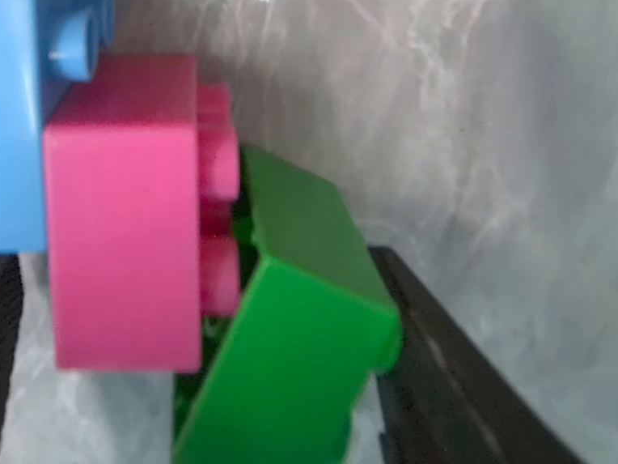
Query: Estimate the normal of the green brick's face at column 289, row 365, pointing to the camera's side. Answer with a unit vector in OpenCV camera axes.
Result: [0.23, 0.52, -0.82]
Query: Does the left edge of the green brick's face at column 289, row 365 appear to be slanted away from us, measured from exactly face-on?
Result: no
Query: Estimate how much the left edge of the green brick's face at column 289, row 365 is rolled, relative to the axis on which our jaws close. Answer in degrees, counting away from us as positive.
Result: -3
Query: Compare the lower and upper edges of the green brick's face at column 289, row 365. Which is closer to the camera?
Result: upper
